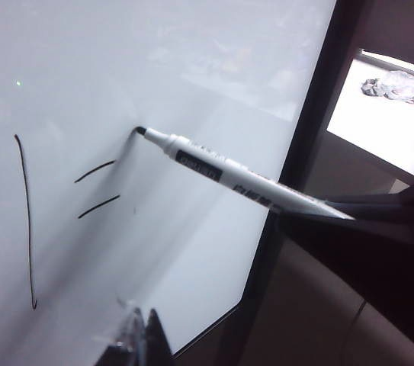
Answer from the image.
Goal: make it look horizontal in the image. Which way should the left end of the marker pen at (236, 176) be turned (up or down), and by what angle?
turn it down by 25 degrees

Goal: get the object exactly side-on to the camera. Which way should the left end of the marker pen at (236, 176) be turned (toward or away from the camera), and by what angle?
0 degrees

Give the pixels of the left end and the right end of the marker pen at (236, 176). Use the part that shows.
(136, 129) and (348, 228)

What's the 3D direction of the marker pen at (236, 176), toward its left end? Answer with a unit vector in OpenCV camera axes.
x=-0.90, y=-0.43, z=0.07

